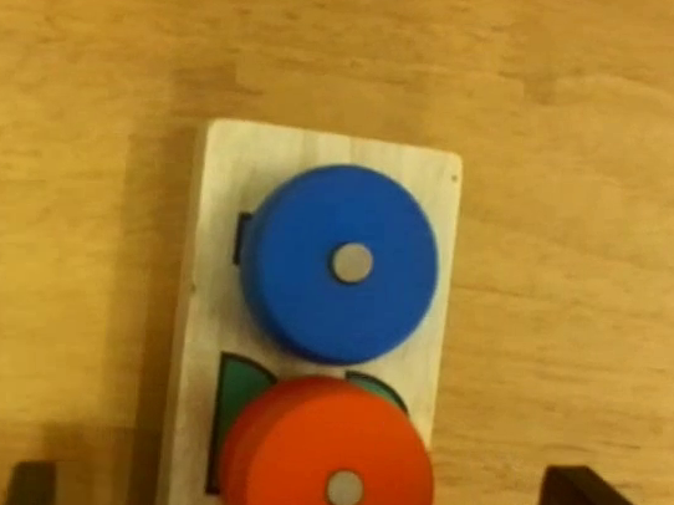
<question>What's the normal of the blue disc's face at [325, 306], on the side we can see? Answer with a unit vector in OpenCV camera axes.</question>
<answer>[0.29, -0.03, -0.96]</answer>
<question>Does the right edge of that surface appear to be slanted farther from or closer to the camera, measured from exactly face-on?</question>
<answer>Farther</answer>
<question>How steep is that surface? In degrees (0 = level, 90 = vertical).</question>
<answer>5°</answer>
